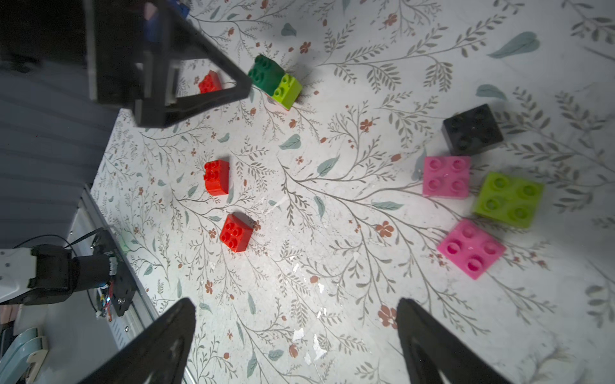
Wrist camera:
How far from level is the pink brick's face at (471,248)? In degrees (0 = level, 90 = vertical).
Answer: 1°
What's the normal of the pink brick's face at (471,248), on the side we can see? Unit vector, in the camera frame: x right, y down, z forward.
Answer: [-0.47, -0.14, -0.87]
